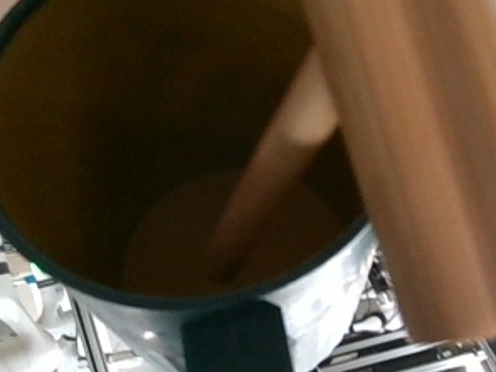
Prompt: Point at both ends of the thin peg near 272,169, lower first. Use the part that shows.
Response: 209,276 and 336,61

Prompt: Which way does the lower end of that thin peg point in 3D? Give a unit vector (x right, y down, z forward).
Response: x=-0.30, y=0.53, z=0.79

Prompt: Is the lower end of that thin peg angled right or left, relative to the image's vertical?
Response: left

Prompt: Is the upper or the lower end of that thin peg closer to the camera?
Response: upper

